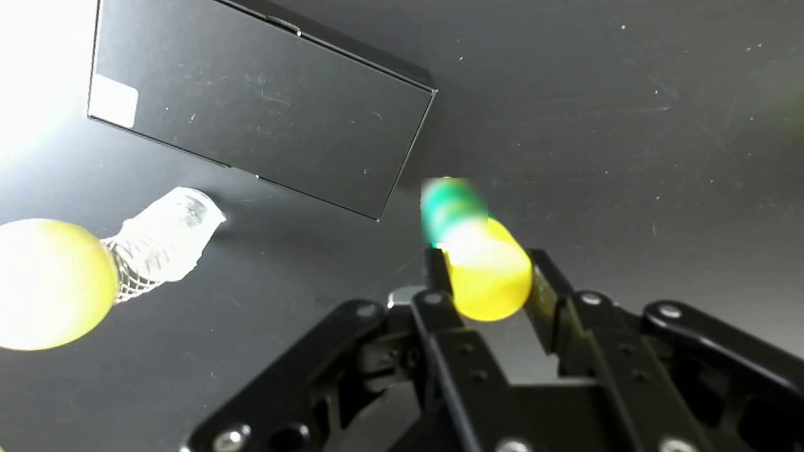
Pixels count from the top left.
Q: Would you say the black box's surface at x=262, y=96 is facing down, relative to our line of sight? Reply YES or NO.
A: YES
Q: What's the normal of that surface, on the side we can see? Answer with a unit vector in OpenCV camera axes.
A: [0.01, 0.46, -0.89]
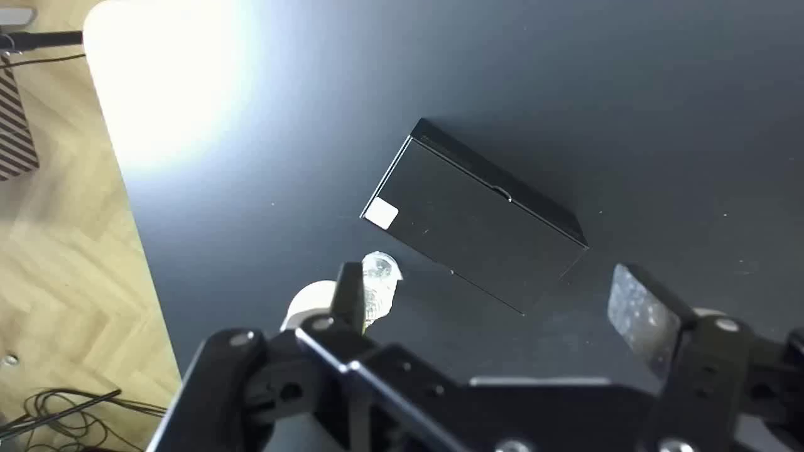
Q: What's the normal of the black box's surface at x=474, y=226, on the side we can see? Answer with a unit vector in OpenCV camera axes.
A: [-0.18, 0.42, -0.89]
